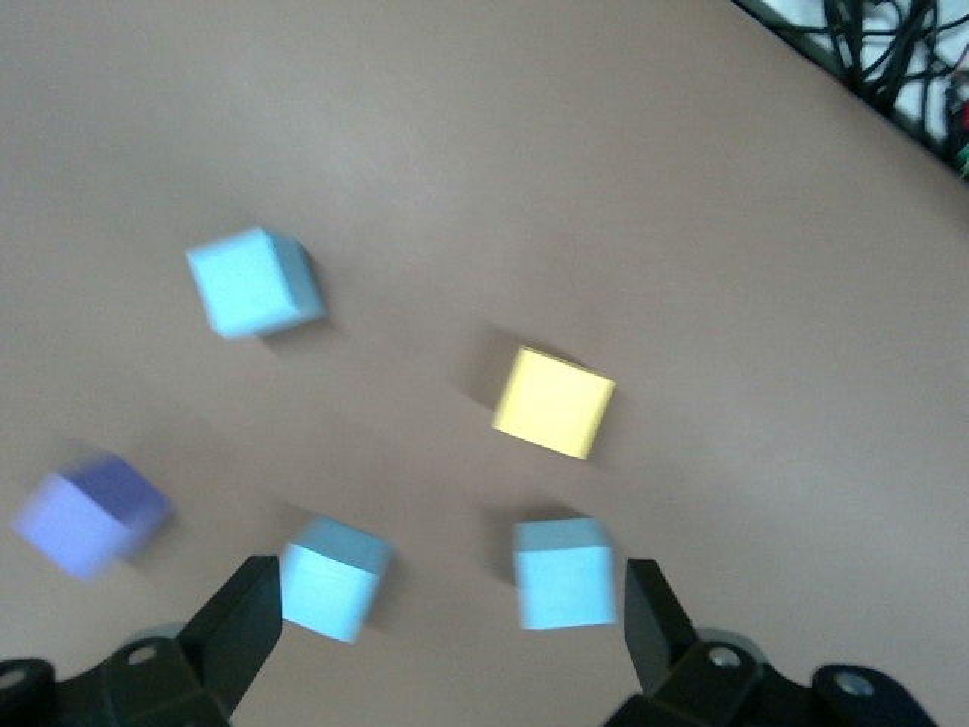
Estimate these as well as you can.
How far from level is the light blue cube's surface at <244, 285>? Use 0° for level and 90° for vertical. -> 1°
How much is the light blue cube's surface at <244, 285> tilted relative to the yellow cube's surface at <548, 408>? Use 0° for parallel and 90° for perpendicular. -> 0°
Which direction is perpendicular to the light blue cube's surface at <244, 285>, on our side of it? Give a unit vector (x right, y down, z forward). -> (-0.05, 0.09, -0.99)
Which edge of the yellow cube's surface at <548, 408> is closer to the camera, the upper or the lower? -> upper
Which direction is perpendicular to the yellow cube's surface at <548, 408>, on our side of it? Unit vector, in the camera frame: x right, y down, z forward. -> (-0.06, 0.09, -0.99)
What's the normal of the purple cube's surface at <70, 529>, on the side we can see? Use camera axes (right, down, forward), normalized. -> (-0.06, 0.10, -0.99)
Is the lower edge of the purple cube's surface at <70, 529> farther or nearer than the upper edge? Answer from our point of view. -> farther
